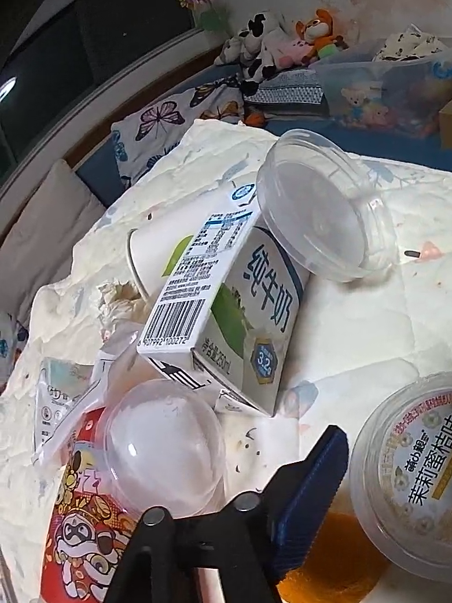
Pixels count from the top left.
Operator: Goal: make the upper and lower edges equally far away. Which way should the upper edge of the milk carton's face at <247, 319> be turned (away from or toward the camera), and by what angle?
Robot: turn it 4° toward the camera
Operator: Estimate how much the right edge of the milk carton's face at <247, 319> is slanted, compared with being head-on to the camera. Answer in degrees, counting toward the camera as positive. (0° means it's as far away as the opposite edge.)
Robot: -53
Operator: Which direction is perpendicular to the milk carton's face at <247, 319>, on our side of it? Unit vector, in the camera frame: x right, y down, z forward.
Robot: (0.76, -0.06, -0.65)
